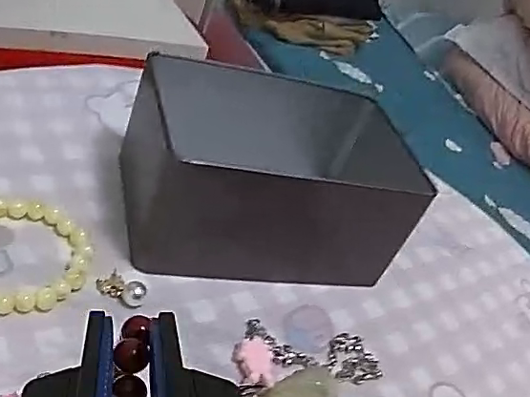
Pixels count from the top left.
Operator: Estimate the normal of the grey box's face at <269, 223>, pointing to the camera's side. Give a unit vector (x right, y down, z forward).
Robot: x=0.25, y=0.67, z=-0.70
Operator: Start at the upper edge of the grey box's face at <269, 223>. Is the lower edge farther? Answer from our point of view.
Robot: yes
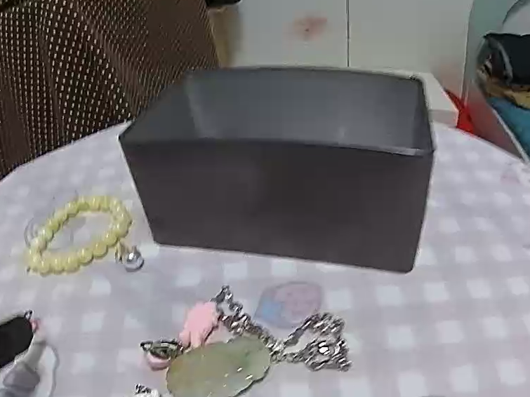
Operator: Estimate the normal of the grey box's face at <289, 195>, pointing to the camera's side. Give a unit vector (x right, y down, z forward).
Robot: x=-0.24, y=0.59, z=-0.77
